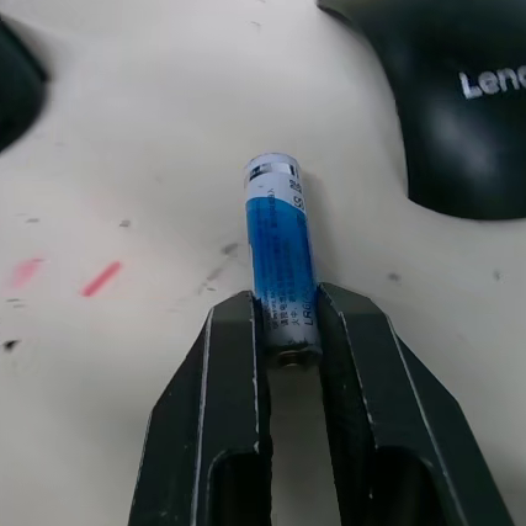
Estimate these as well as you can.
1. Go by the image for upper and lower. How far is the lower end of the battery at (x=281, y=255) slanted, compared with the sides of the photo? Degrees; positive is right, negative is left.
7
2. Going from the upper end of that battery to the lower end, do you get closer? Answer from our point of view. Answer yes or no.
yes
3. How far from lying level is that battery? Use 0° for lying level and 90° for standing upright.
6 deg
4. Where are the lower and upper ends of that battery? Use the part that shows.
(x=292, y=356) and (x=269, y=153)
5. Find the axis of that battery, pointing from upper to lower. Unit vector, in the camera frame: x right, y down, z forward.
(0.07, 0.79, -0.61)
